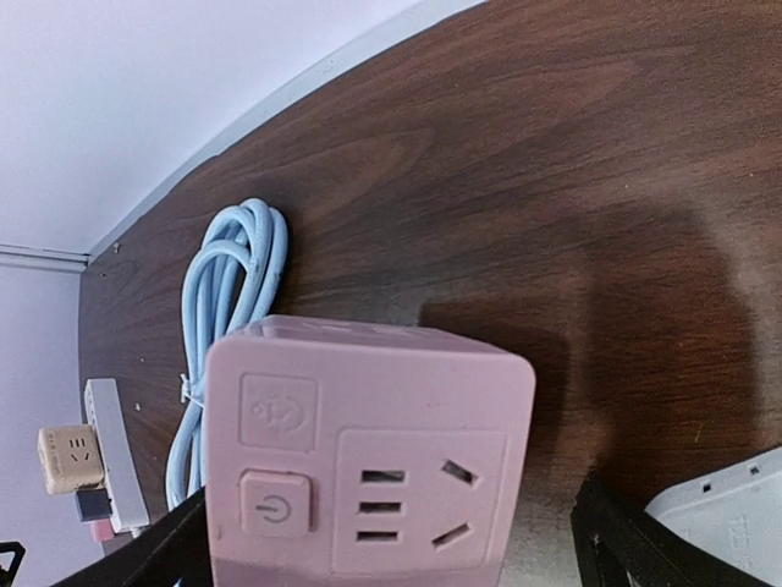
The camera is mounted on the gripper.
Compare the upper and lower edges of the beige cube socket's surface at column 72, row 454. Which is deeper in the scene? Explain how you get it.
Normal (right, down, forward): x=0.70, y=-0.59, z=-0.40
Result: The upper edge.
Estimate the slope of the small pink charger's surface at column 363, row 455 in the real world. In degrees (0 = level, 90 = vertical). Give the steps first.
Normal (right, down, forward): x=0.16, y=-0.03, z=-0.99
Up: x=-0.62, y=-0.08, z=-0.78
Result: 48°.
